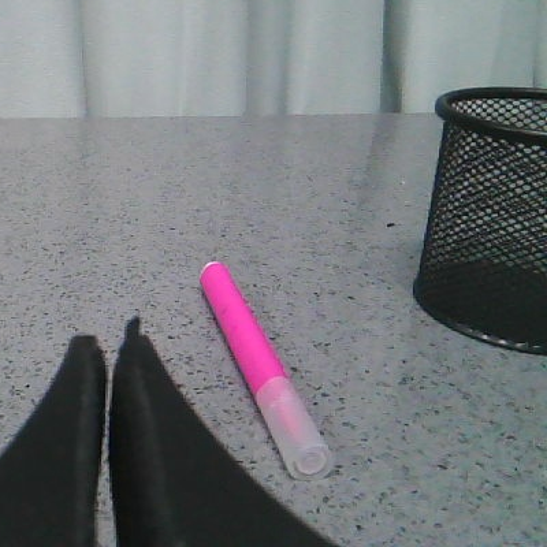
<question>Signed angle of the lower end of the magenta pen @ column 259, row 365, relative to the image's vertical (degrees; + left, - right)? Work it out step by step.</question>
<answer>Ends: lower column 317, row 479; upper column 208, row 263
Result: -27</answer>
